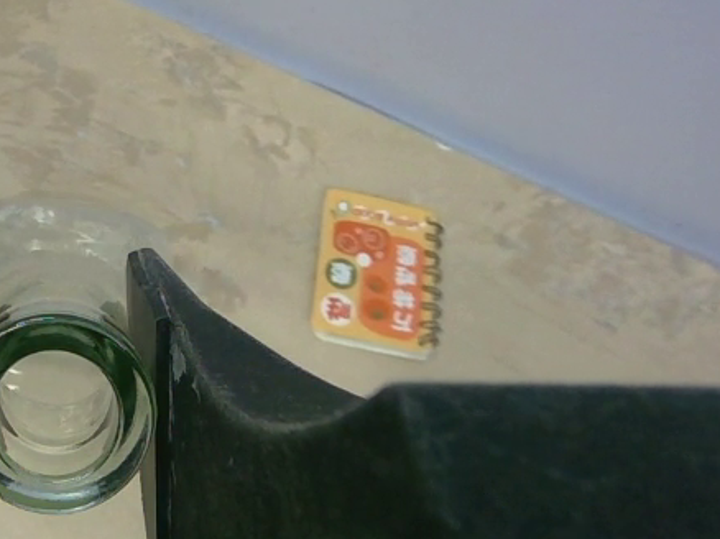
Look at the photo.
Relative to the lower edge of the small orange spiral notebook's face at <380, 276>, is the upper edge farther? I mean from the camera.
yes
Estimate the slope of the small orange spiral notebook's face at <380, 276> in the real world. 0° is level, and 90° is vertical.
3°
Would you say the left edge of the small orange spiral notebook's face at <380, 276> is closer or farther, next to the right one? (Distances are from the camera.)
closer
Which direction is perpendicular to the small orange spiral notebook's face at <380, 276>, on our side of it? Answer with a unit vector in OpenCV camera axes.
(0.36, -0.26, -0.89)
